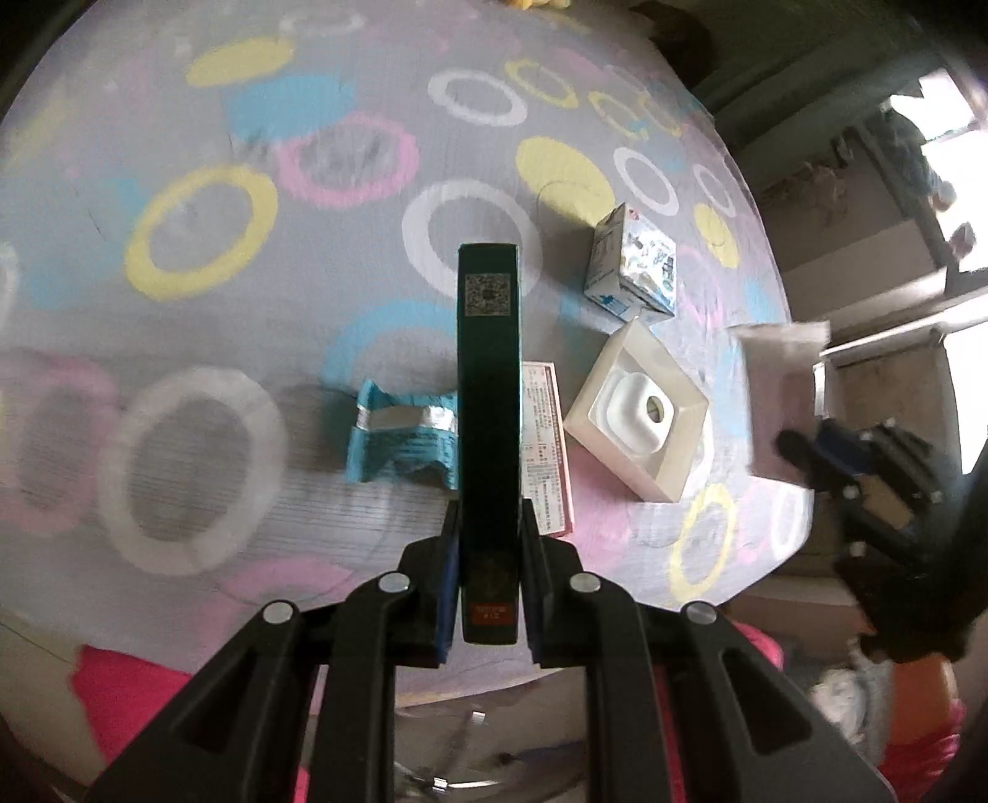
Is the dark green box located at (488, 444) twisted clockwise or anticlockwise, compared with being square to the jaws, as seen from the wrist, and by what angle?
1° anticlockwise.
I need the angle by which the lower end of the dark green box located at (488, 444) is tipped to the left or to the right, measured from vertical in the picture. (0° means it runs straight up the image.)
0°.
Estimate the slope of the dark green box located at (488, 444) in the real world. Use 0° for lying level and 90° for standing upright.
13°.
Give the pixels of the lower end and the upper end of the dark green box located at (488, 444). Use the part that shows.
(489, 645) and (487, 243)
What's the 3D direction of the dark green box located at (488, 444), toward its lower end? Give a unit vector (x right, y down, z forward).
[0.00, 1.00, 0.03]
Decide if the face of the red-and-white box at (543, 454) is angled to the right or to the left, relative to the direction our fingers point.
Right.
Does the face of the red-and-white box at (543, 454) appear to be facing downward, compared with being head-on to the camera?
No.
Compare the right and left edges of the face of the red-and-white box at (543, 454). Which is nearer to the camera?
Left.
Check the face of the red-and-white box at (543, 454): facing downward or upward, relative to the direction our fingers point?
Up.
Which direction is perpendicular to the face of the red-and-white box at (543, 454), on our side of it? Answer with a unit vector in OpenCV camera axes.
[0.40, -0.26, -0.88]
